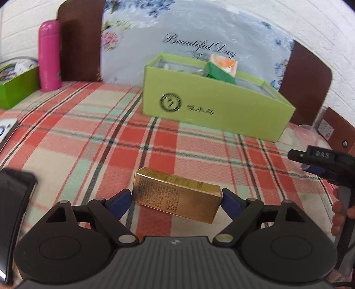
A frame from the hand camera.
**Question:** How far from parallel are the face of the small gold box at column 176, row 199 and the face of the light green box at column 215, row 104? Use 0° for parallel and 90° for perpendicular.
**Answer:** 35 deg

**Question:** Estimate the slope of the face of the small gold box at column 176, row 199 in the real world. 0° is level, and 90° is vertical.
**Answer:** 58 deg

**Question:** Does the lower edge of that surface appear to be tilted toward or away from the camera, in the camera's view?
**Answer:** away from the camera

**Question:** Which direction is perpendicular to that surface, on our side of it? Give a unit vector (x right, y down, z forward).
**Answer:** x=-0.15, y=0.09, z=-0.98

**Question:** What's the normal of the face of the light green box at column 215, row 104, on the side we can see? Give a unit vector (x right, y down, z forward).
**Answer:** x=-0.05, y=0.65, z=-0.76

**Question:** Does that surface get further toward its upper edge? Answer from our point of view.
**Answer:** nope

